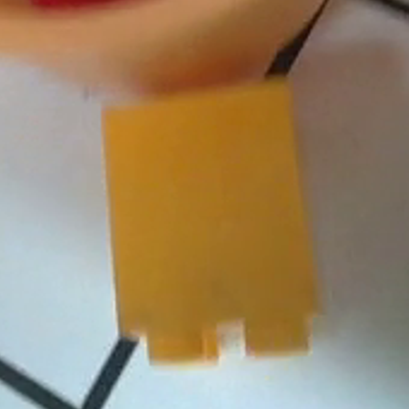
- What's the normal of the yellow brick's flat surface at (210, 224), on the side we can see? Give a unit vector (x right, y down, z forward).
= [-0.17, -0.17, -0.97]
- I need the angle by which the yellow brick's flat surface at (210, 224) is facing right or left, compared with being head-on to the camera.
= 9° left.
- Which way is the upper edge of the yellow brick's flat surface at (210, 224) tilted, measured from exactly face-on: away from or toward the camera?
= Away.
